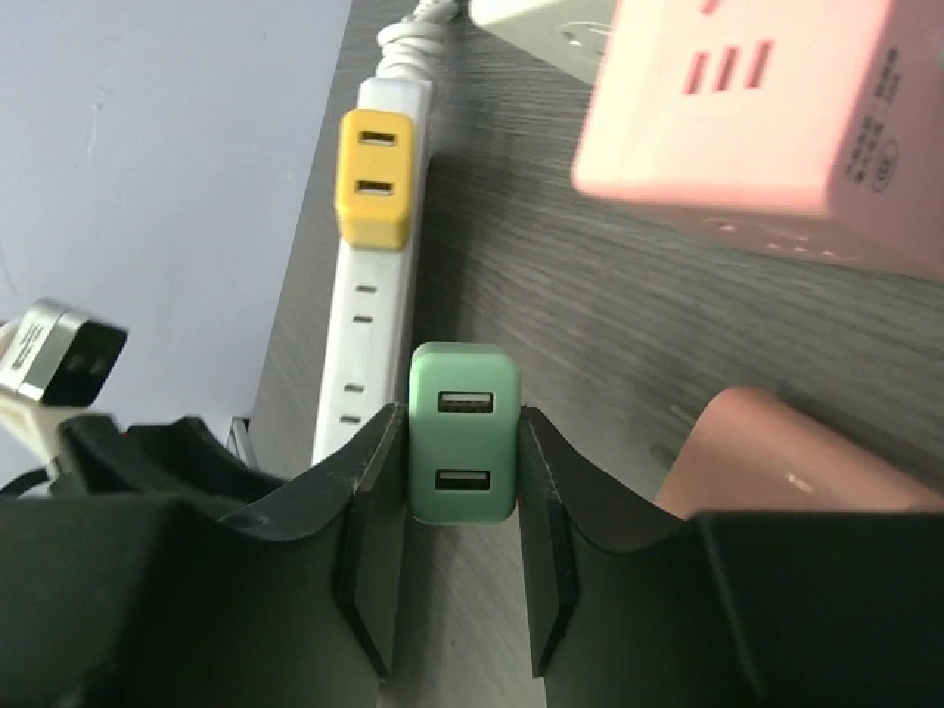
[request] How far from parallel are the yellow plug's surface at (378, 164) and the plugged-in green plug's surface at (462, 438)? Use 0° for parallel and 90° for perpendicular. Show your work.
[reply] Normal (right, down, forward): [0.11, -0.04, -0.99]
Other normal: [0.05, 0.09, -0.99]
Result: 8 degrees
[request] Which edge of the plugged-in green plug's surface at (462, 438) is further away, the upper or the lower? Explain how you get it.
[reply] Normal (right, down, forward): [0.05, 0.09, -0.99]
Result: the lower edge
